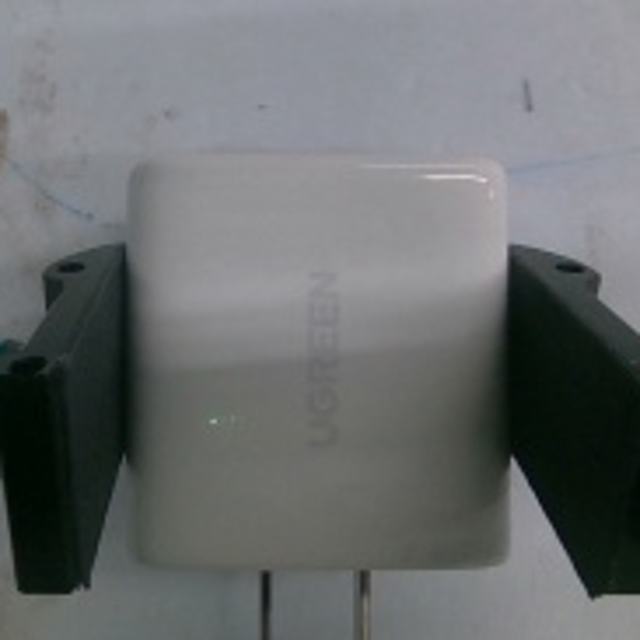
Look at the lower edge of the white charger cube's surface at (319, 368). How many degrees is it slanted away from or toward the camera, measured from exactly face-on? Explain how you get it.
Normal (right, down, forward): (0.06, 0.02, -1.00)
Result: 5 degrees away
